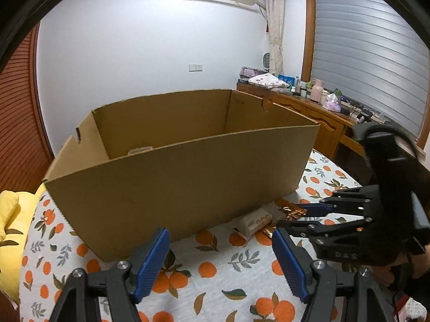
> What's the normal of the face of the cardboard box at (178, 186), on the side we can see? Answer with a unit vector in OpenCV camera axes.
x=0.45, y=0.52, z=-0.72
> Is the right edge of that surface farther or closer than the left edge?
farther
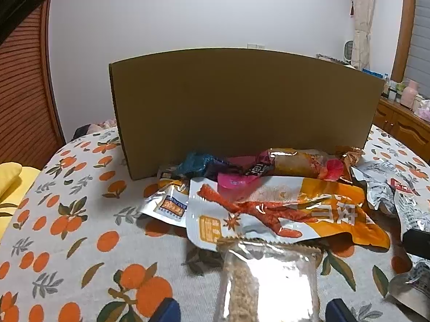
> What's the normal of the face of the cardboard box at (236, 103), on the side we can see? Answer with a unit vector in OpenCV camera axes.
x=0.22, y=0.50, z=-0.84
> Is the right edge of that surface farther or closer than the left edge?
farther
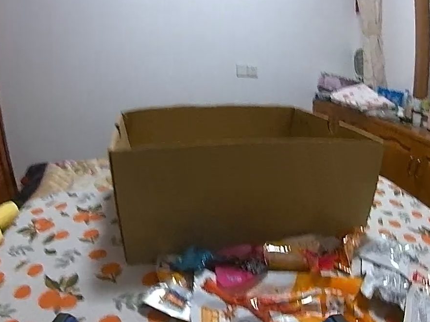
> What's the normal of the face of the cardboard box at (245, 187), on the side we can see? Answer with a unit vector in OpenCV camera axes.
x=0.26, y=0.35, z=-0.90
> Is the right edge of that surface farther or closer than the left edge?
farther
